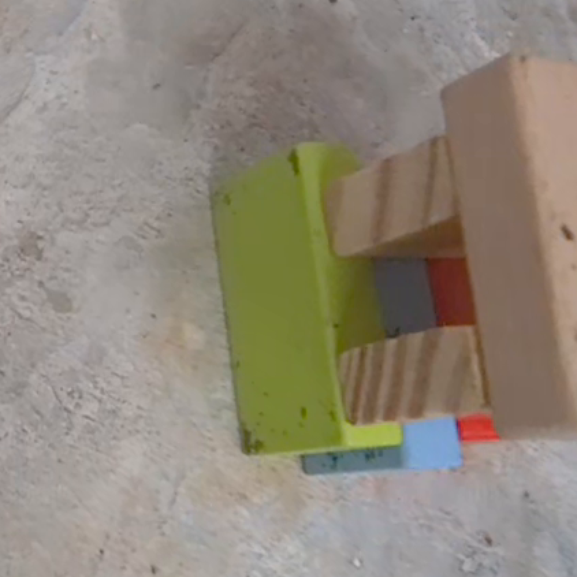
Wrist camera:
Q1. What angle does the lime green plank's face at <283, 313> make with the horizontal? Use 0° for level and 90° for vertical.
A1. 88 deg

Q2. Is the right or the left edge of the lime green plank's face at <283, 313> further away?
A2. Left

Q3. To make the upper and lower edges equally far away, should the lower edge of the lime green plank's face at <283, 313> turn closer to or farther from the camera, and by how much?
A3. Turn it farther from the camera by 1 deg

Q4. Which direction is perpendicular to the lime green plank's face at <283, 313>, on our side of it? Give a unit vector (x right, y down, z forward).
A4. x=-0.73, y=-0.03, z=-0.68

